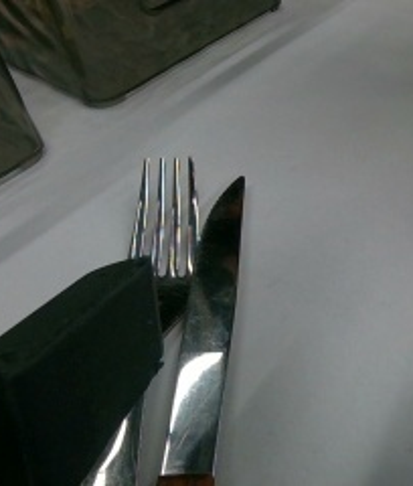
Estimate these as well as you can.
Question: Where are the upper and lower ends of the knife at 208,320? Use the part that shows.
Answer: 230,175 and 185,485

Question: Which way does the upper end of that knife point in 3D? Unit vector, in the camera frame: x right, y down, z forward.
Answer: [0.13, -0.79, 0.60]

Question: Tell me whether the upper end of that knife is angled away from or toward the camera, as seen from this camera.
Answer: Away

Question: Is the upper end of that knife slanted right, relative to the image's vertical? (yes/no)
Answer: Yes

